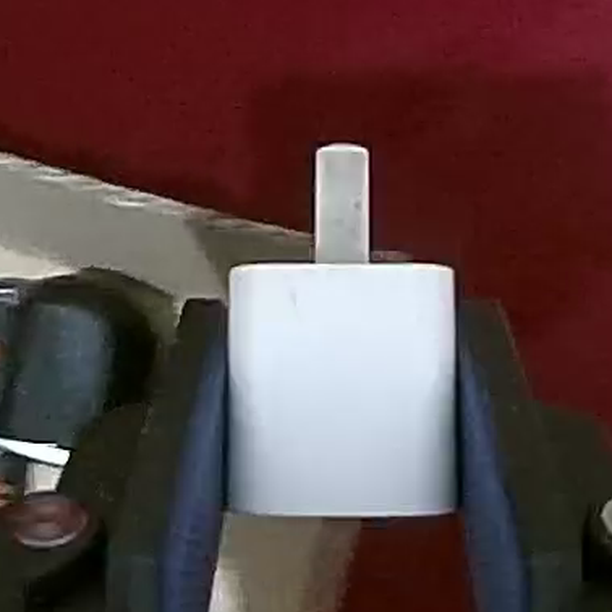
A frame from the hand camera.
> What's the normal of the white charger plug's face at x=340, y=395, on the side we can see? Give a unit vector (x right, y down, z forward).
x=-0.06, y=-0.01, z=-1.00
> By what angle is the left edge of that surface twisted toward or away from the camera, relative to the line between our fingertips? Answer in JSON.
{"direction": "away", "degrees": 1}
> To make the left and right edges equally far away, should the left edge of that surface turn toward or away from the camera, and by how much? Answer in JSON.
{"turn": "toward", "degrees": 1}
